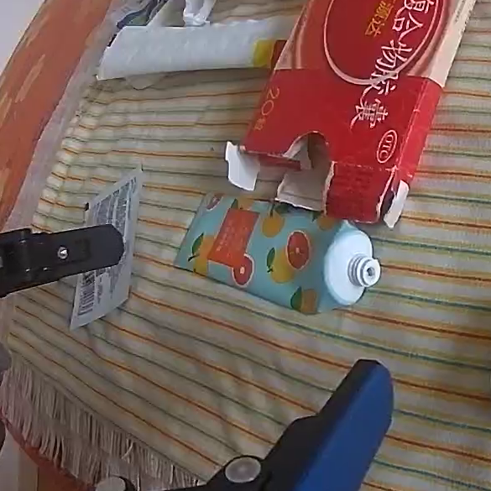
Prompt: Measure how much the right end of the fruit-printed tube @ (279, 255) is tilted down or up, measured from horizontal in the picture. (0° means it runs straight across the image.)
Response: down by 17°

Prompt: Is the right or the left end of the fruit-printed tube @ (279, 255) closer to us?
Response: right

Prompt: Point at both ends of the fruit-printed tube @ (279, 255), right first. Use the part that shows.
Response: (378, 283) and (182, 224)

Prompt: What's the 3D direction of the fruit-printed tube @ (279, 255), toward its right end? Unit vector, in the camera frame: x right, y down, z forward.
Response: (0.62, 0.18, -0.77)

